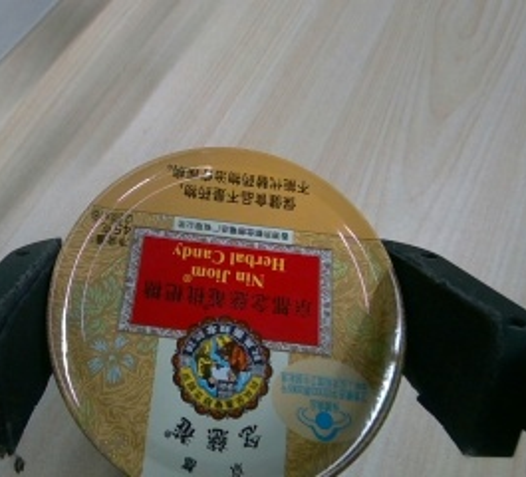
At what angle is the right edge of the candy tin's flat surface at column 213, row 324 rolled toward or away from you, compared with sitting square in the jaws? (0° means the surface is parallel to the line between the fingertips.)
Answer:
away by 2°
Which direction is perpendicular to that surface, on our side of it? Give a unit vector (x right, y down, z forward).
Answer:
(0.21, -0.31, -0.93)
